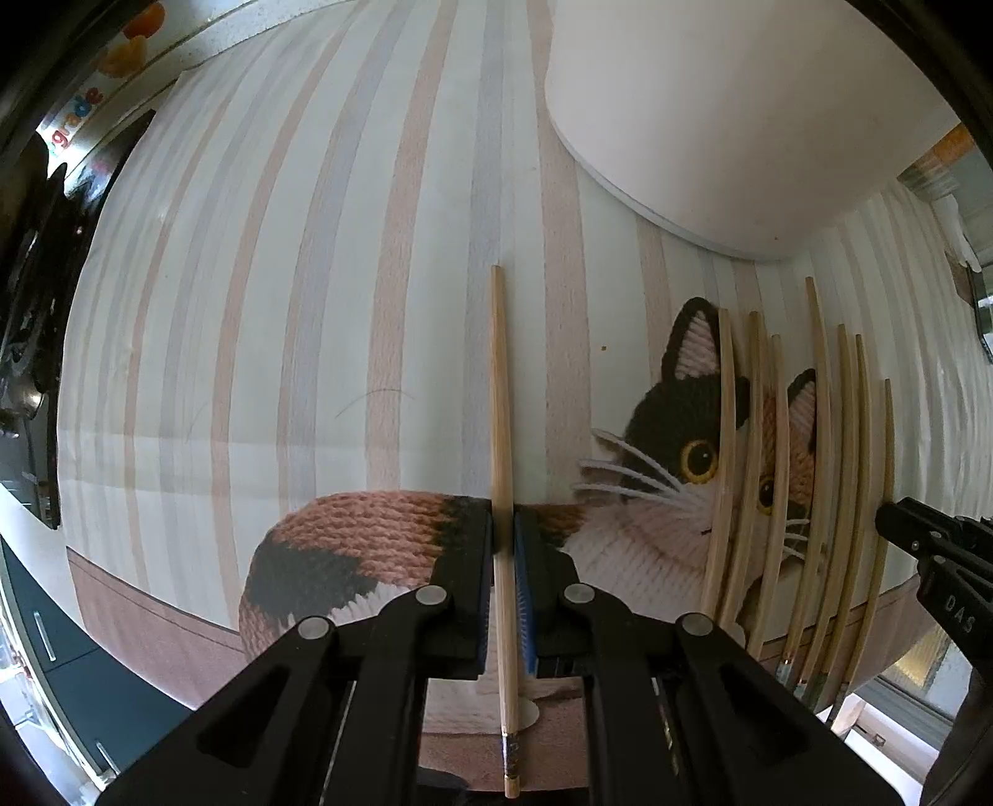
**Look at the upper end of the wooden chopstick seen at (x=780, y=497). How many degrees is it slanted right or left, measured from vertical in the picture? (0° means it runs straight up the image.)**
4 degrees right

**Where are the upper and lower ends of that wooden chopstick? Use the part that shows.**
(x=775, y=334) and (x=751, y=657)

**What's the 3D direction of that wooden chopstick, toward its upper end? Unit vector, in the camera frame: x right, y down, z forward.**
[0.02, -0.99, 0.10]

